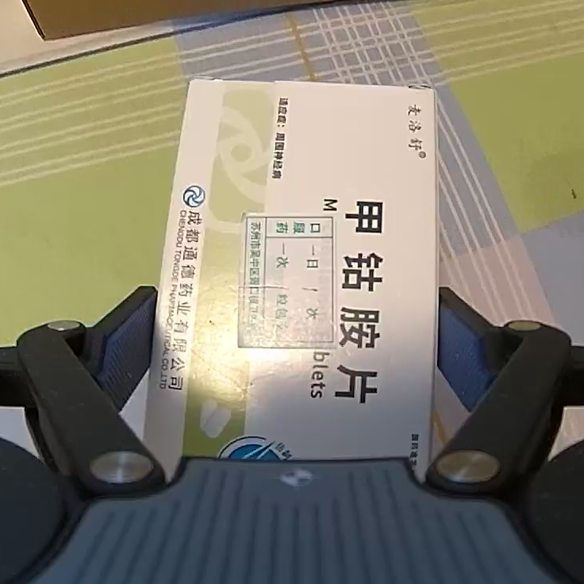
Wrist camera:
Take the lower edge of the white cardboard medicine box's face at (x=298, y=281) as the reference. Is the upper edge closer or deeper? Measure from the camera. deeper
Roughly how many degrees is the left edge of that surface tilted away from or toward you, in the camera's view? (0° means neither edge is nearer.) away by 2°
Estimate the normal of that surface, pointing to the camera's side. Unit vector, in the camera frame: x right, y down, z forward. x=-0.04, y=-0.15, z=-0.99
